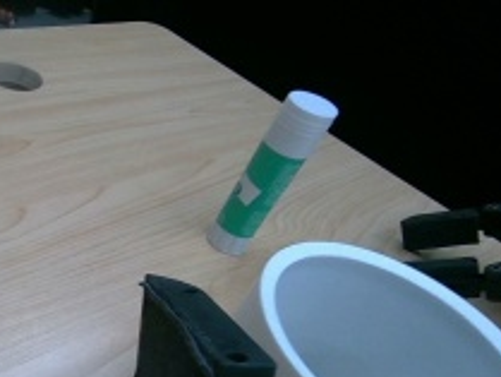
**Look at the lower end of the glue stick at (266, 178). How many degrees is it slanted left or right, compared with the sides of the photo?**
33° left

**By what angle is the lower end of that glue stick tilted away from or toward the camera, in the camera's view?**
26° away

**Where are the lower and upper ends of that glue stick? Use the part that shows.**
(219, 251) and (318, 96)

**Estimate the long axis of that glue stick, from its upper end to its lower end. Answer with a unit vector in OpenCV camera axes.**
[-0.43, 0.78, 0.45]

